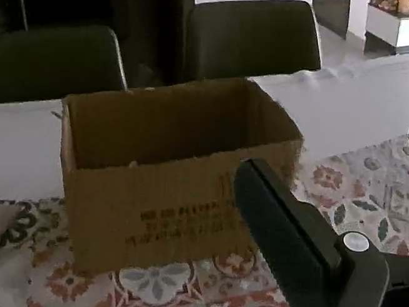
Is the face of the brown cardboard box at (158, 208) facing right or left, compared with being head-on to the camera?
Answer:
Right.
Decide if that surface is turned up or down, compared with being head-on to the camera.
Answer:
Down.
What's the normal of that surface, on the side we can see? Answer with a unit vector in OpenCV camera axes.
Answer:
[0.28, 0.59, -0.76]
